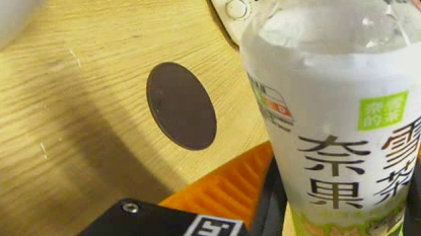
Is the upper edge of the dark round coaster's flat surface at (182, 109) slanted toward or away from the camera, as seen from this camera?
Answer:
away
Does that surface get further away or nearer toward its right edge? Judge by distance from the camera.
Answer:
further away
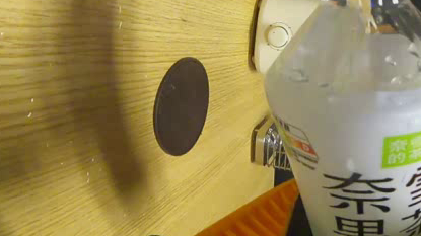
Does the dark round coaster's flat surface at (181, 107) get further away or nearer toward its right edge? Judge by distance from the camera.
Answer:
further away
